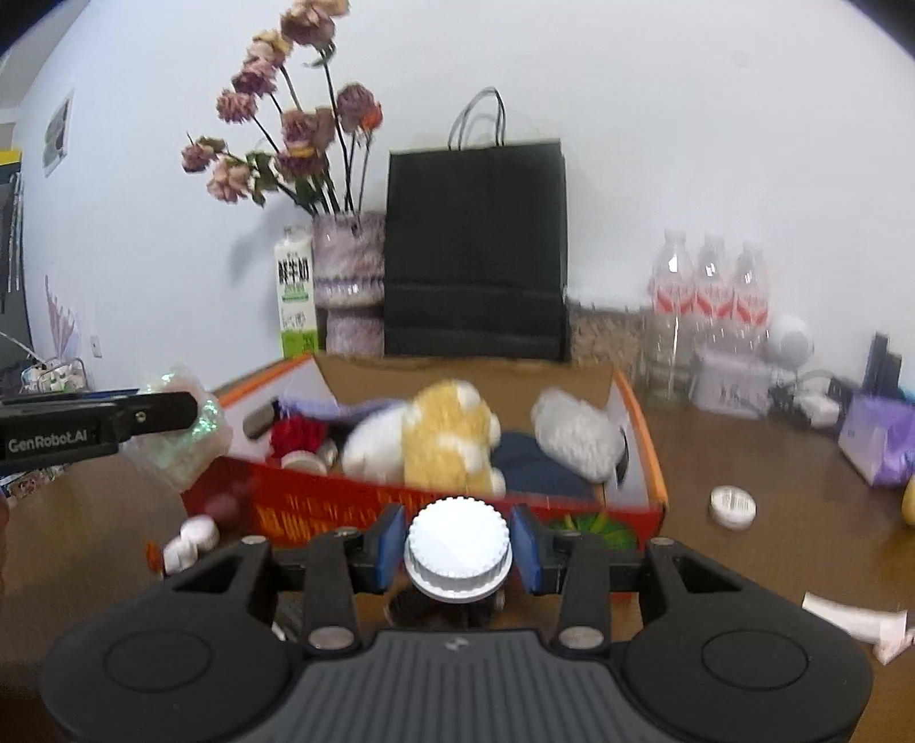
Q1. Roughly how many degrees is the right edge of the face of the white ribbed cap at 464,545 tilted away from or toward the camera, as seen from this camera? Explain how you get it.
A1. Normal (right, down, forward): [0.00, -0.82, -0.57]
Result: 1° away from the camera.

